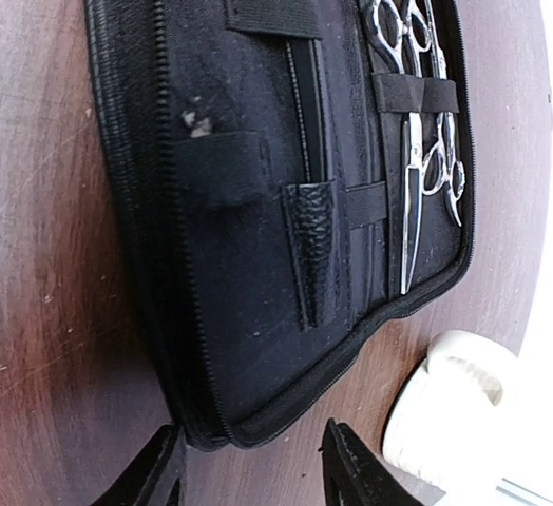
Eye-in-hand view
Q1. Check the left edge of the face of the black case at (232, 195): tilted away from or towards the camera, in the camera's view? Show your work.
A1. Normal (right, down, forward): (0.70, 0.19, -0.69)
Result: towards the camera

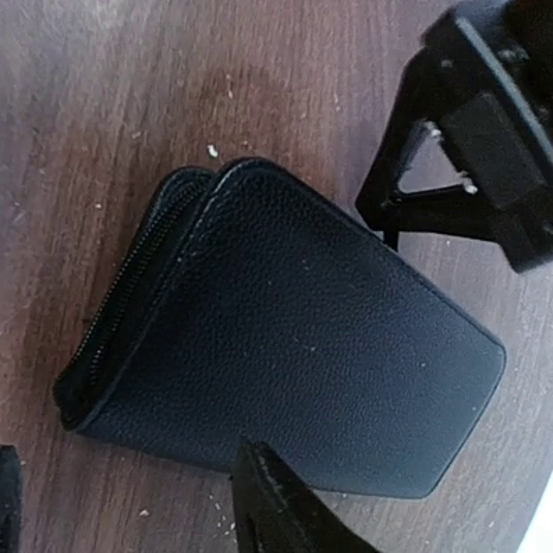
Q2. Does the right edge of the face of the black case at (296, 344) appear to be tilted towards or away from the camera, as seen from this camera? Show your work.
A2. Normal (right, down, forward): (0.55, 0.20, -0.81)
Result: away from the camera

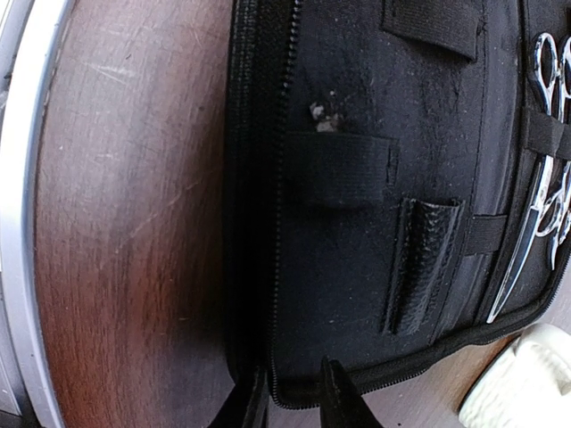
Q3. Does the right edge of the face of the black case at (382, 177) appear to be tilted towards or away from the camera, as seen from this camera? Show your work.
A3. Normal (right, down, forward): (0.33, 0.28, -0.90)
Result: away from the camera

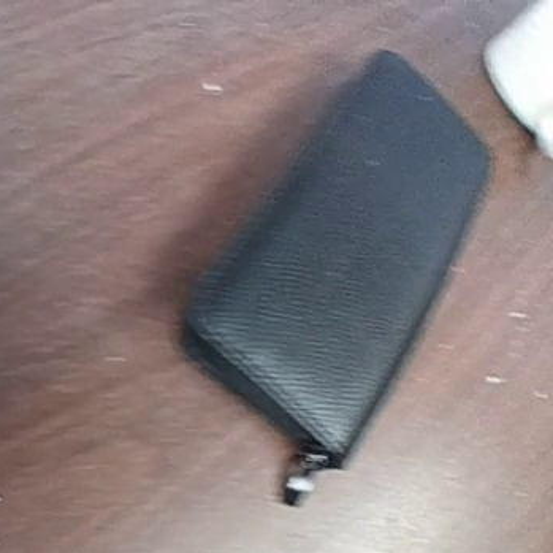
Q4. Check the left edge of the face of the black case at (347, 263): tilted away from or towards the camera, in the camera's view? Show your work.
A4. Normal (right, down, forward): (0.38, -0.29, -0.88)
Result: towards the camera

